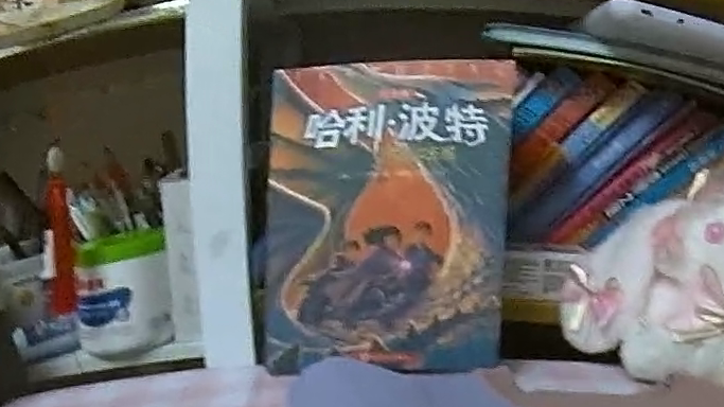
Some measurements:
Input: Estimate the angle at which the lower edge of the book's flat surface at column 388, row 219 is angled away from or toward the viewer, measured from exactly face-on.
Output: 6 degrees toward
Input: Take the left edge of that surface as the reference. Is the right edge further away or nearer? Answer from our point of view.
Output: nearer
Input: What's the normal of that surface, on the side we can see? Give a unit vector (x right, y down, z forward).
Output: x=-0.22, y=-0.13, z=-0.97
